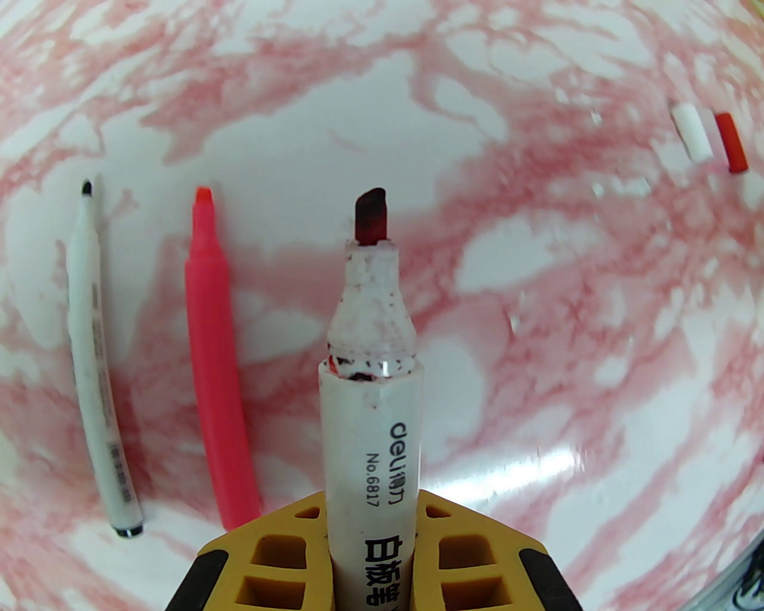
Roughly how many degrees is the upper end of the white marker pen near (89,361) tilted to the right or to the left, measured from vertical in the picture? Left by 7°.
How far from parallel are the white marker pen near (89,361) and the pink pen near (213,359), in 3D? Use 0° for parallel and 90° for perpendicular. 1°.
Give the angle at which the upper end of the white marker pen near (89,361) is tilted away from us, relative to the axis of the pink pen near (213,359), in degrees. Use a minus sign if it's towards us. 1
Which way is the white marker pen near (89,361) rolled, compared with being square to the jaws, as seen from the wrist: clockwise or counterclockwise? CCW.
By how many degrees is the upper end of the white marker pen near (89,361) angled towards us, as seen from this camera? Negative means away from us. 0
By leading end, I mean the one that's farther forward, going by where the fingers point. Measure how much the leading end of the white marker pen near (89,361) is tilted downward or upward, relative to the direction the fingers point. Up by 60°.
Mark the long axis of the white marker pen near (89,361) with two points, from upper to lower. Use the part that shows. (87,180) and (131,537)
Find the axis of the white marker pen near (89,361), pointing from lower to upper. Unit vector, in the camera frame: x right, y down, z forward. (-0.13, -0.99, 0.05)
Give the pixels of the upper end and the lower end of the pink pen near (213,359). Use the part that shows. (202,186) and (245,527)
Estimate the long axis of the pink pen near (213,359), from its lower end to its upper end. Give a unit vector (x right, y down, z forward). (-0.12, -0.99, 0.05)
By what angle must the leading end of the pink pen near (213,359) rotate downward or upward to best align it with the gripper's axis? Turn it down by 60°.
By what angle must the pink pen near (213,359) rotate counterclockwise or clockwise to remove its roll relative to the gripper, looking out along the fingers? Turn it CW by 8°.
